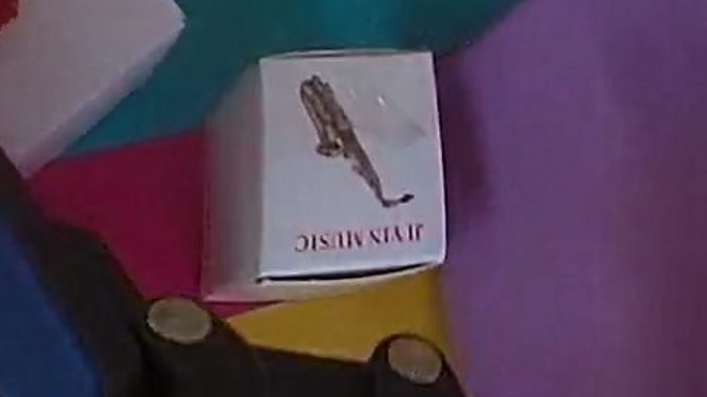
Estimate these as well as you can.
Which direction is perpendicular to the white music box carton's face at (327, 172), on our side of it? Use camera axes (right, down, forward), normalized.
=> x=0.40, y=-0.17, z=-0.90
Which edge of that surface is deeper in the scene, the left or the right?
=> The right edge.
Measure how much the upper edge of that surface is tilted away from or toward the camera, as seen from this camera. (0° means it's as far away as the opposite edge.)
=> Away from the camera by 12°.
